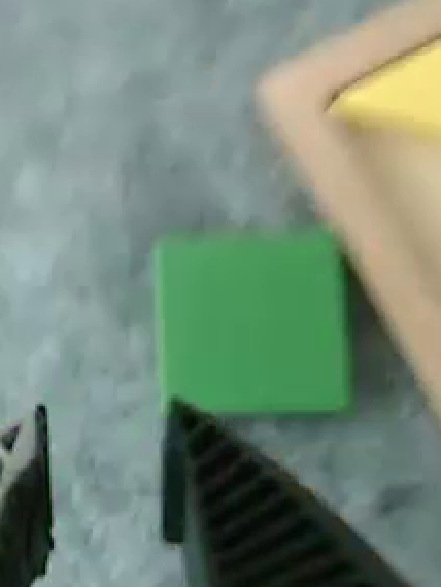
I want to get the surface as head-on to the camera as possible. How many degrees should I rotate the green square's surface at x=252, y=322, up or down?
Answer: turn it down by 8°
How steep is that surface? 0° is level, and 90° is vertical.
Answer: 1°
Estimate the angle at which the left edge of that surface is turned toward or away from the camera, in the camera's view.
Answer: away from the camera by 4°
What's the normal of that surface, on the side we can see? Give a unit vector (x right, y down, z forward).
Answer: [-0.10, -0.16, -0.98]
